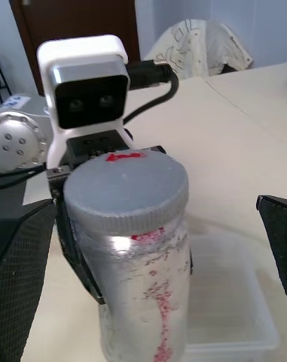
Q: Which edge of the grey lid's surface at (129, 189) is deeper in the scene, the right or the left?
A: left
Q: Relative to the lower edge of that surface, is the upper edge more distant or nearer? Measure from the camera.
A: more distant
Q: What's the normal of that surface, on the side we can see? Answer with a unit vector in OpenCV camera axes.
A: x=-0.09, y=-0.83, z=-0.55
